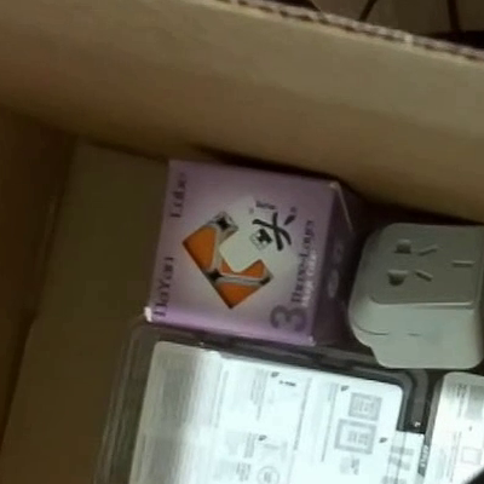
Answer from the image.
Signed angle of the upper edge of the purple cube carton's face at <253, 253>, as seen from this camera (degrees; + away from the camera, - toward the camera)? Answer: 4
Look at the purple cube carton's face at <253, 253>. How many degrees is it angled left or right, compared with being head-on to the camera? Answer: 20 deg left
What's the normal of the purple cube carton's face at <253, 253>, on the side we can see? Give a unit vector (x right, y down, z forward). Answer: x=-0.35, y=-0.08, z=-0.93
